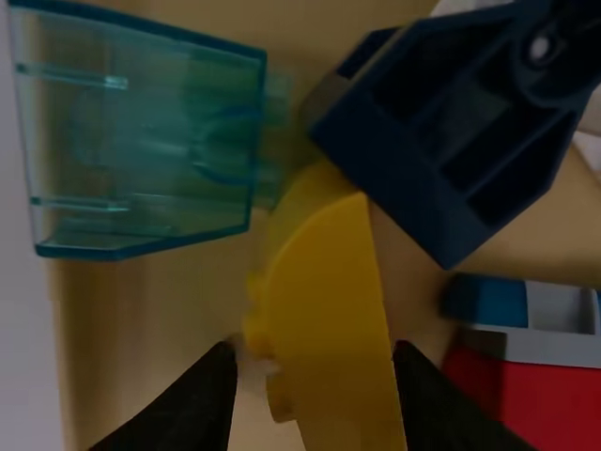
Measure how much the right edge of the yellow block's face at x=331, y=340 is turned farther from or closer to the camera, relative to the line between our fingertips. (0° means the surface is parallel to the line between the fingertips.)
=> Farther by 3°.
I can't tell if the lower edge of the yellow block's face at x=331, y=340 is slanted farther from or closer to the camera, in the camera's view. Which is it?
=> Farther.
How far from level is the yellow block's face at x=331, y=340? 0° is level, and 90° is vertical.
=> 4°.
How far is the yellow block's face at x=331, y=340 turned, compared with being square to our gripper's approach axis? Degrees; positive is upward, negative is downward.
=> 6
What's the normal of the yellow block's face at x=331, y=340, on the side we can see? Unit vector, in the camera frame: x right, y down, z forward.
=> [0.03, 0.34, -0.94]
